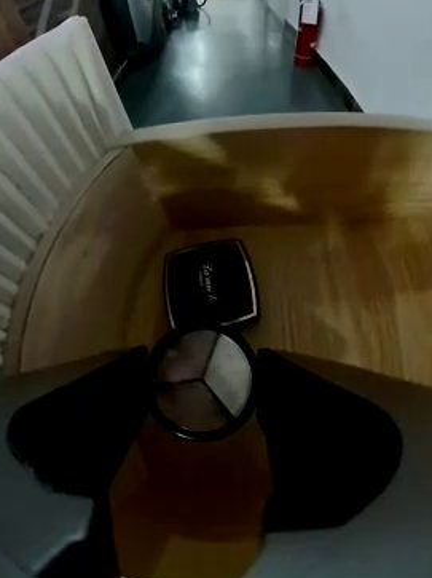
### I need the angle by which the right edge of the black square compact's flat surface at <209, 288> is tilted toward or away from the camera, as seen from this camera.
6° toward the camera

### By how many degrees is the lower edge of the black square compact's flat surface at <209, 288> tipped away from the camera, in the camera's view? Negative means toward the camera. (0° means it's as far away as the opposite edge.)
-11

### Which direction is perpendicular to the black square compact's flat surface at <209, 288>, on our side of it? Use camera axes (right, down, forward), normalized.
(-0.08, -0.19, -0.98)

